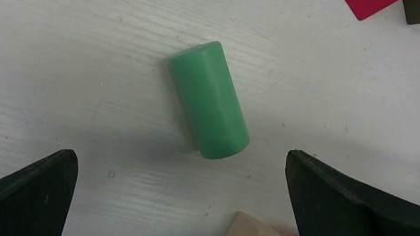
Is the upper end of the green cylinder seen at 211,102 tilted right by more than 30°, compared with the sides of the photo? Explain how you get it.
Ends: upper 194,47; lower 228,156
Result: no
